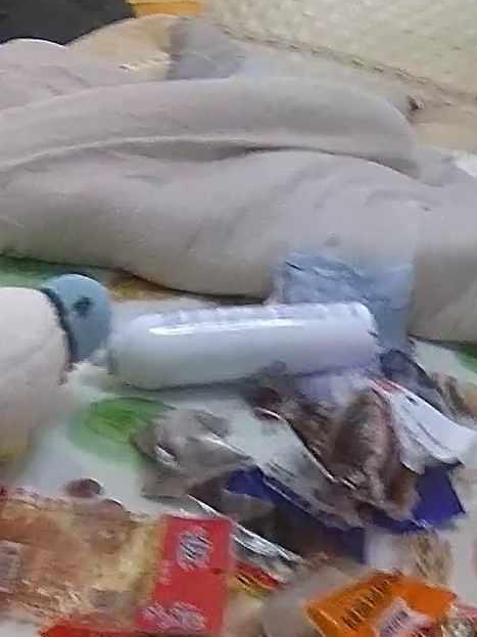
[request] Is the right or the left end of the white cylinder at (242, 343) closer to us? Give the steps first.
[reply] Ends: right (378, 330); left (108, 360)
Axis, left to right (right, down, forward): x=0.96, y=-0.09, z=0.25
Result: Left.
